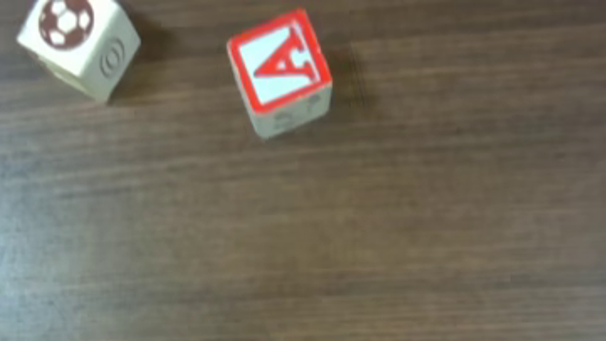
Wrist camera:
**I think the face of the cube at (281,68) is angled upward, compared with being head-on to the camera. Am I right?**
yes

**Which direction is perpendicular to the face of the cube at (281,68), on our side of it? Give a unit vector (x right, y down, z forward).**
(0.02, -0.18, -0.98)

